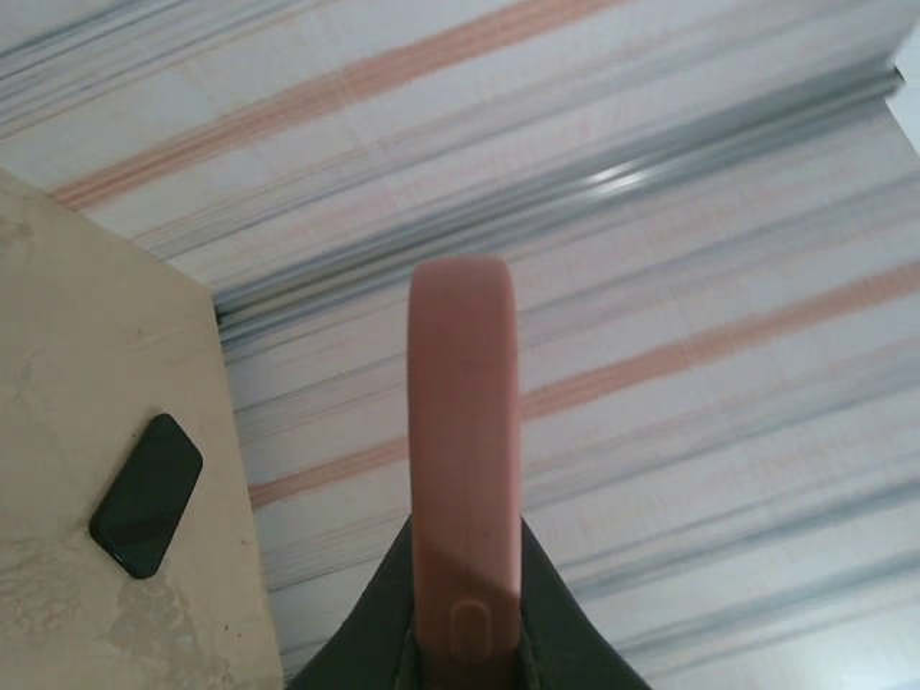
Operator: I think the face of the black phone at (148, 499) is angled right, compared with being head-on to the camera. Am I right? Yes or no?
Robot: yes
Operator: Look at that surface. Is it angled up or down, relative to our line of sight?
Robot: up
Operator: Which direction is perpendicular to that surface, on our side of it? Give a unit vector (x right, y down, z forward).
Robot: x=0.93, y=-0.34, z=-0.12
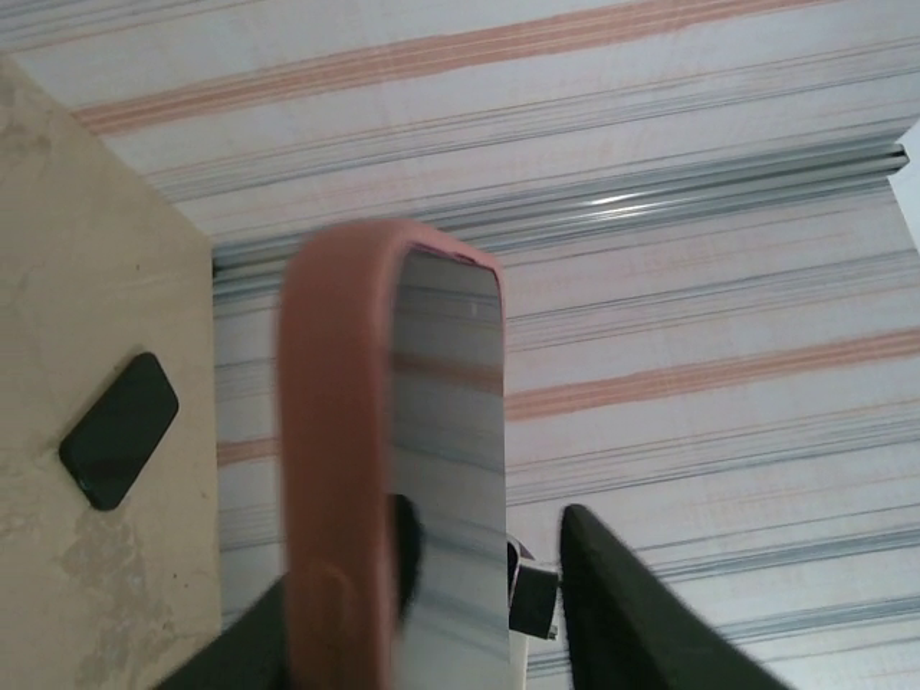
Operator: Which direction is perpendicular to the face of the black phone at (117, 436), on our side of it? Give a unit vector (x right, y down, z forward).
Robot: x=0.98, y=-0.18, z=-0.07
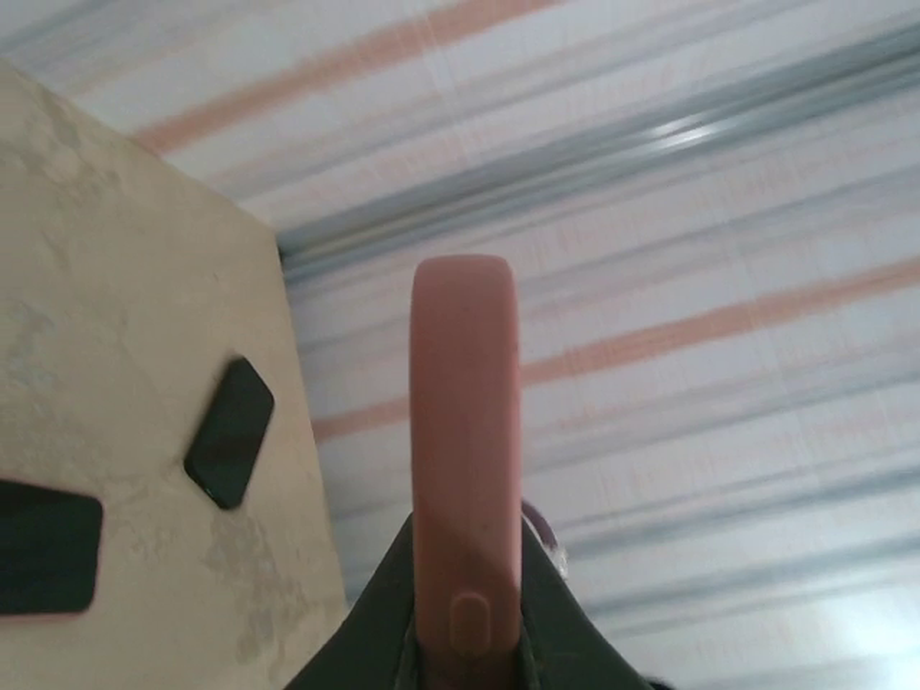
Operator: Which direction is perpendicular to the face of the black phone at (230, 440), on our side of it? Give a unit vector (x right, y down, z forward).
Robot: x=0.94, y=-0.28, z=-0.20
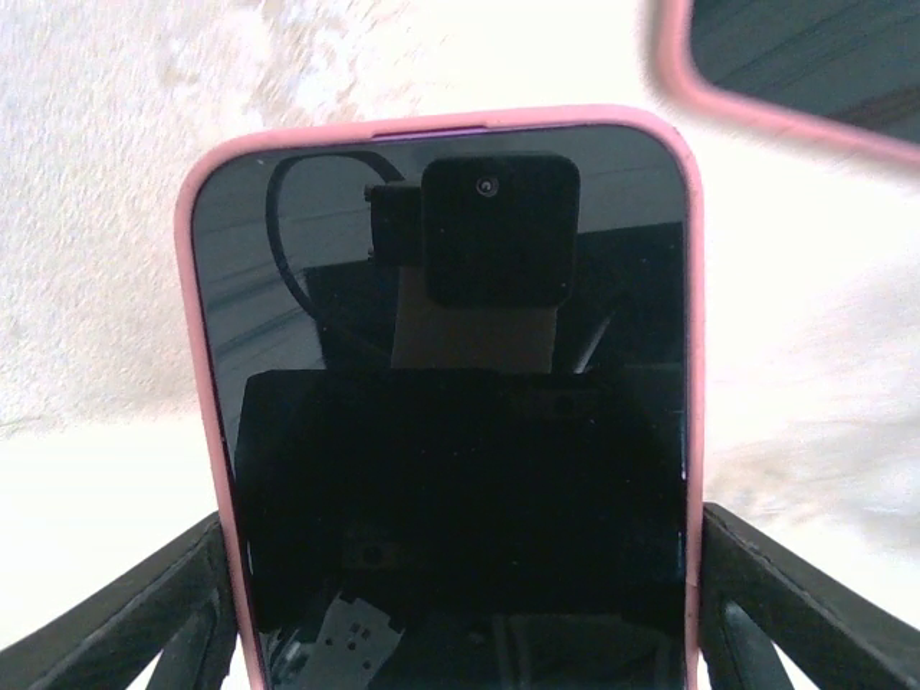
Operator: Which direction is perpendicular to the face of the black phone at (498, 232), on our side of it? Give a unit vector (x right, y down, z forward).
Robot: x=-0.03, y=0.15, z=-0.99
